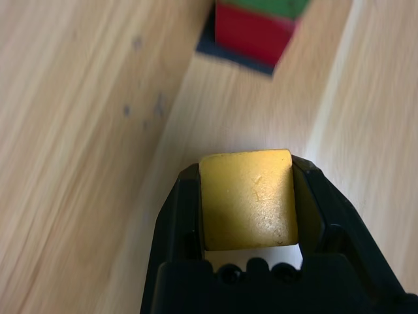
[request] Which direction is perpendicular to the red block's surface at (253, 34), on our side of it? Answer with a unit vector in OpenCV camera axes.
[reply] [-0.42, 0.90, -0.14]
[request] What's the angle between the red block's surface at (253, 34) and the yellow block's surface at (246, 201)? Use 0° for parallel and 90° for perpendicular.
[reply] 88°
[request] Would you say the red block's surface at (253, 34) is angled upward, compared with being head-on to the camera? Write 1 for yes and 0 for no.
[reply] 0
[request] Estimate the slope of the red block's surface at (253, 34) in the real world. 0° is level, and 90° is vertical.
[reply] 89°
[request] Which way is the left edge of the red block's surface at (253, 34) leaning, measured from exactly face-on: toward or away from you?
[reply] Away from me
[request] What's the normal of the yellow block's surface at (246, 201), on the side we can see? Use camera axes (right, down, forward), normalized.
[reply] [-0.08, -0.15, -0.98]
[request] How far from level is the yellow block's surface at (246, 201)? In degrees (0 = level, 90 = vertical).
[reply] 4°
